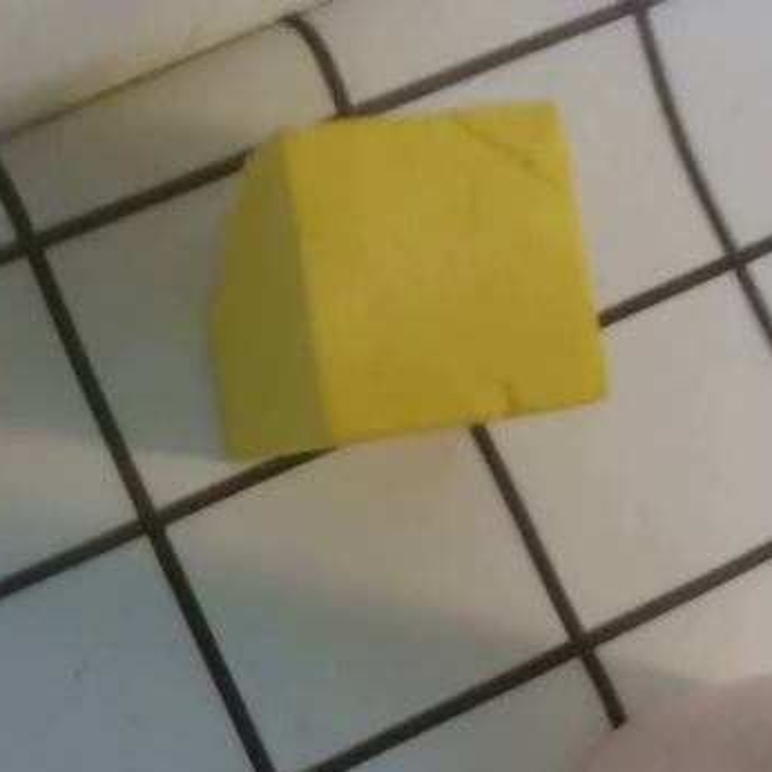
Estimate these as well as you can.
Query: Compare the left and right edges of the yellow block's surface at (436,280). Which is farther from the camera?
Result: The right edge.
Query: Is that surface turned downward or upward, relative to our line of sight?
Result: Upward.
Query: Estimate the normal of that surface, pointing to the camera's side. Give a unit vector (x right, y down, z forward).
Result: (0.33, -0.25, -0.91)
